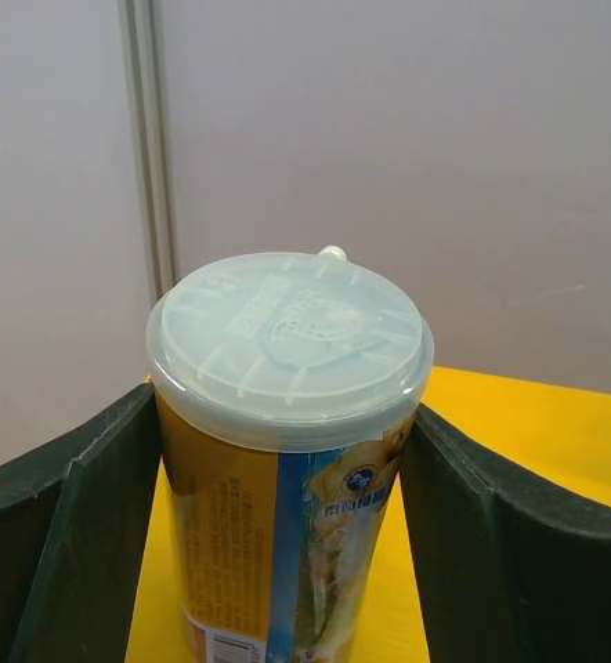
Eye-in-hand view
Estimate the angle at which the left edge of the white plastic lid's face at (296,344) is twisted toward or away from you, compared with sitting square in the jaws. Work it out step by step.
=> Normal (right, down, forward): x=0.08, y=-0.78, z=-0.62
Line between the fingertips: x=1.00, y=0.02, z=0.03
Result: Toward me by 3 degrees.
